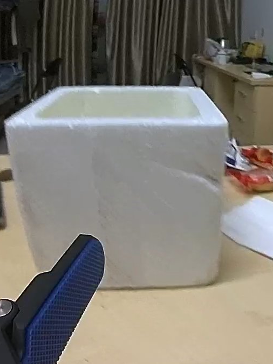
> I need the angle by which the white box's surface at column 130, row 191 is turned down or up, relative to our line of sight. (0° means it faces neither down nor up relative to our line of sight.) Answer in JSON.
{"direction": "down", "degrees": 27}
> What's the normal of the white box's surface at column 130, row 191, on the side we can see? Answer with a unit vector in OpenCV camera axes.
[-0.03, 0.43, -0.90]
